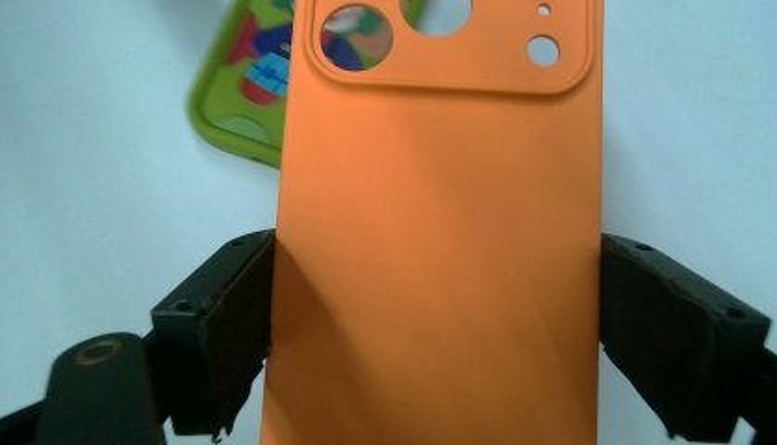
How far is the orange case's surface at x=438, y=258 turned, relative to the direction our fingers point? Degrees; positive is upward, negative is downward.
20
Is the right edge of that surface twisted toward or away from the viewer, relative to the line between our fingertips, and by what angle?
2 deg toward the viewer
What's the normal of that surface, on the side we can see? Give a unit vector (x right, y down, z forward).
(-0.04, -0.04, -1.00)
